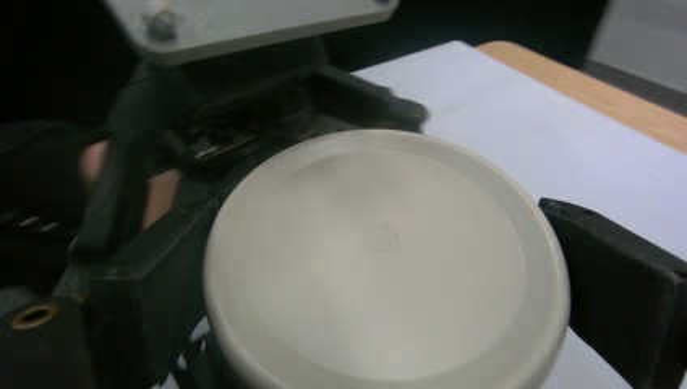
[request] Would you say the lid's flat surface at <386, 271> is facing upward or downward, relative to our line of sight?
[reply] Up.
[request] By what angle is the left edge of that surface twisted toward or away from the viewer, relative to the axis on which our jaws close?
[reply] 1° away.
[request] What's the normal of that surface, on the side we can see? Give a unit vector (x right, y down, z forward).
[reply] x=0.00, y=-0.62, z=-0.78
